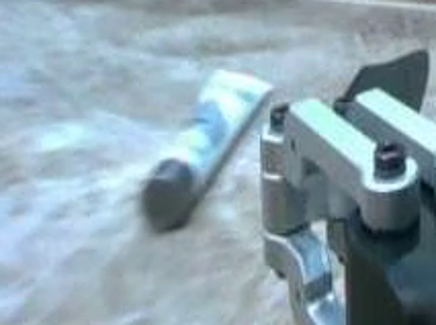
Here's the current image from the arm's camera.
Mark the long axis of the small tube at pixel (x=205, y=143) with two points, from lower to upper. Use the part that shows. (x=153, y=228) and (x=252, y=66)
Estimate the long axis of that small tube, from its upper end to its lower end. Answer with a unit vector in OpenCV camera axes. [-0.33, 0.49, -0.80]
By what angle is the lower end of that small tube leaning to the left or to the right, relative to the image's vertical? 31° left
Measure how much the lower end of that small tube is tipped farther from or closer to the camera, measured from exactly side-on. 54° closer
